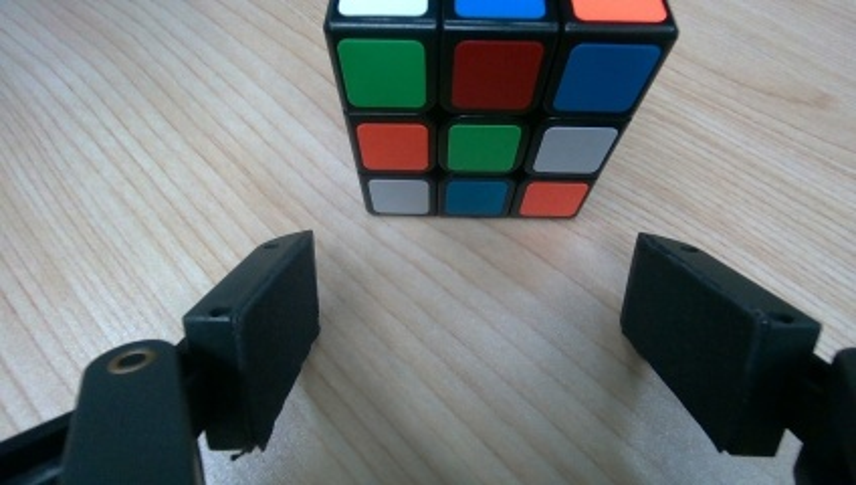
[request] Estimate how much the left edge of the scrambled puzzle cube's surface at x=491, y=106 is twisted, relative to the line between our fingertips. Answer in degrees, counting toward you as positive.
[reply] -1
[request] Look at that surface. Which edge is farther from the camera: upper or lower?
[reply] lower
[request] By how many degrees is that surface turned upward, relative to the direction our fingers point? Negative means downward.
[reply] -43
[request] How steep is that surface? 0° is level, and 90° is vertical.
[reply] 89 degrees
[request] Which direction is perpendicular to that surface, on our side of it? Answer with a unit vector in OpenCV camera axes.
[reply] [-0.02, 0.87, -0.49]
